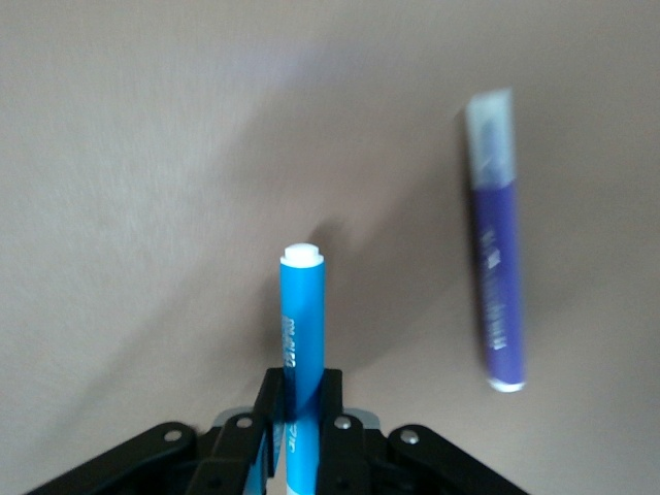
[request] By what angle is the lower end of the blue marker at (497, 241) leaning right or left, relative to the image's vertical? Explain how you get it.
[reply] Ends: lower (506, 391); upper (487, 92)
Result: right by 4 degrees
